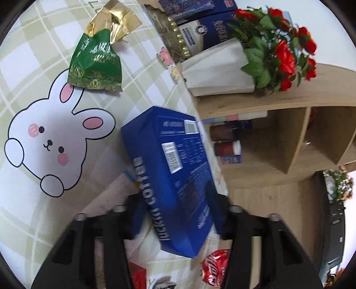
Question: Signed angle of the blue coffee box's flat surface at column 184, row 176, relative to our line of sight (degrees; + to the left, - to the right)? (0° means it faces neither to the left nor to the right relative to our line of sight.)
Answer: -60

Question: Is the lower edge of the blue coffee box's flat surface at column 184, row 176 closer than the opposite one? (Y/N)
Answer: Y

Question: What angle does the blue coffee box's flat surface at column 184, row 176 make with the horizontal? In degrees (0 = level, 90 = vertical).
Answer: 9 degrees

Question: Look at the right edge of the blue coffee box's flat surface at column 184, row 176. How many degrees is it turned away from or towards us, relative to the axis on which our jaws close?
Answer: 56 degrees away from us

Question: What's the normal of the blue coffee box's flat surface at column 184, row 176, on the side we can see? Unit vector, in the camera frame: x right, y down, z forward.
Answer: (0.84, -0.25, -0.48)

